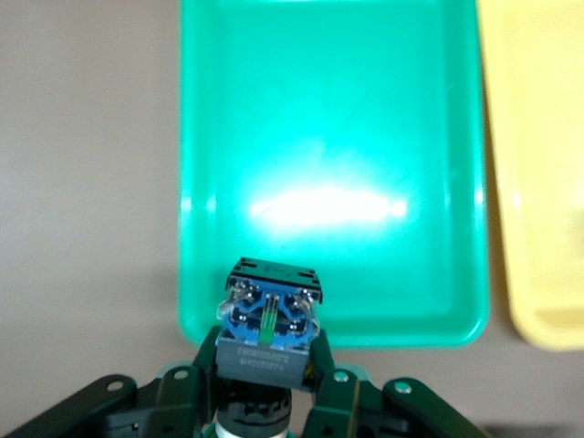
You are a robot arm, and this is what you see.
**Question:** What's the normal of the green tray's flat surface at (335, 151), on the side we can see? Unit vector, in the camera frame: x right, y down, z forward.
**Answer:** (-0.02, -0.05, -1.00)

